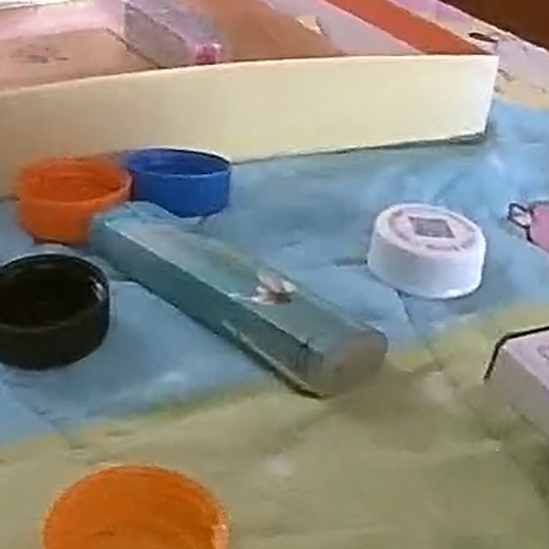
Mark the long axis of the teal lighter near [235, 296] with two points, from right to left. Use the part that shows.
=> [369, 382] and [99, 214]
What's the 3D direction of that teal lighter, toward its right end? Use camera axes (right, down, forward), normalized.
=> x=0.70, y=0.41, z=-0.58
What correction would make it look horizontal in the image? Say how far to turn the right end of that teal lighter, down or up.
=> turn it 32° up
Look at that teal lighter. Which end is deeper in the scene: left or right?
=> the left end
